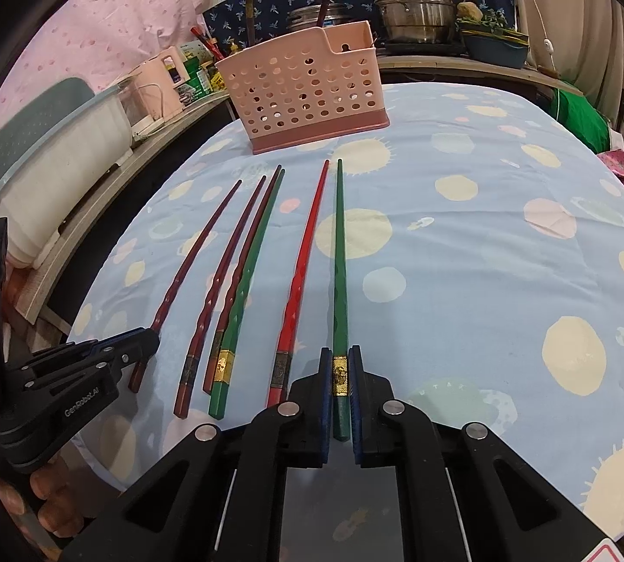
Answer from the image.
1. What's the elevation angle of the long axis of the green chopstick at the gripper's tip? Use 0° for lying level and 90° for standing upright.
3°
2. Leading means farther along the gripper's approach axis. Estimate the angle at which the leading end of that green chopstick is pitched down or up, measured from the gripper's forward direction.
37° up
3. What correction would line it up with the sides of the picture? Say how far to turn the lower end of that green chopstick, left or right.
turn it 1° left
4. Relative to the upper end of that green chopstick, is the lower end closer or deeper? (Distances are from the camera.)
closer
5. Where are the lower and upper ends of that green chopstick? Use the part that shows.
342,441 and 339,159
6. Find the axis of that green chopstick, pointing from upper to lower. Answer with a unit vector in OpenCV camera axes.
(-0.06, 0.77, -0.64)
